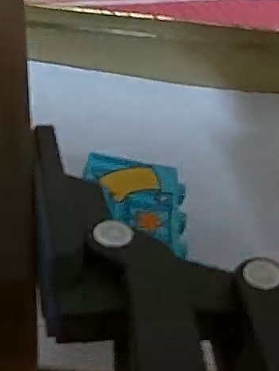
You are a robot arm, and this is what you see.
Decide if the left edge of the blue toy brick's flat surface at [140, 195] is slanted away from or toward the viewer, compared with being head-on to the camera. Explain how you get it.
Normal (right, down, forward): x=0.26, y=-0.67, z=-0.70
Result: toward
